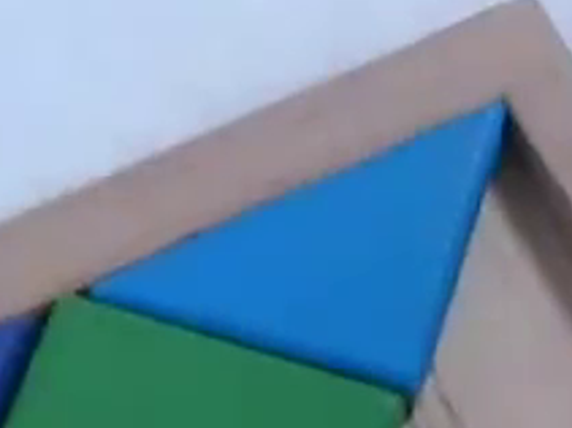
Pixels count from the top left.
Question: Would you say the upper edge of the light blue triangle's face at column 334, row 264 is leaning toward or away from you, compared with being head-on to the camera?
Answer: away

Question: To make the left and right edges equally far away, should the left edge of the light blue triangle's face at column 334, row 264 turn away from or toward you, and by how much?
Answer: turn it toward me by 5°

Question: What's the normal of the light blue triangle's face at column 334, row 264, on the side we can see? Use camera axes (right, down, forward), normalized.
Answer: [-0.12, -0.42, -0.90]

